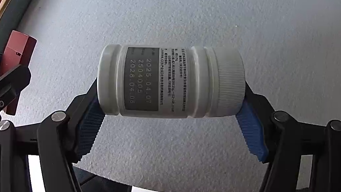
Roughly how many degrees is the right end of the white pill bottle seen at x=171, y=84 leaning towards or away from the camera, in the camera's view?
4 degrees away

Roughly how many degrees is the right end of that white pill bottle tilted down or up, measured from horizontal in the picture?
1 degree down

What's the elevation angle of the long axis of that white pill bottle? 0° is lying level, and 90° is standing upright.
12 degrees

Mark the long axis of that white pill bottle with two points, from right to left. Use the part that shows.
x=245, y=82 and x=97, y=80

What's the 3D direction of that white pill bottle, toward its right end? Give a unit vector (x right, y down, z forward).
(1.00, 0.01, 0.06)

